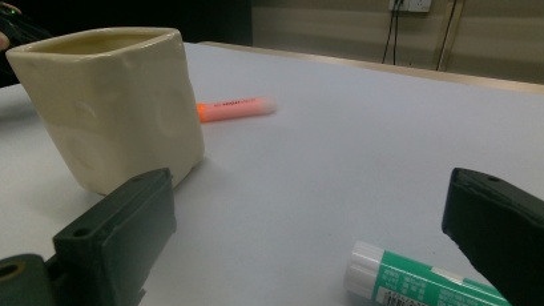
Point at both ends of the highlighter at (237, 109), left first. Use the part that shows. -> (198, 114) and (275, 104)
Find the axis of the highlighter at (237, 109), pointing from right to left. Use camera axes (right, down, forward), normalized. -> [-0.99, 0.14, -0.09]
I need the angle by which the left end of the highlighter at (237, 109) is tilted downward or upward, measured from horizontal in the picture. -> Downward by 7°
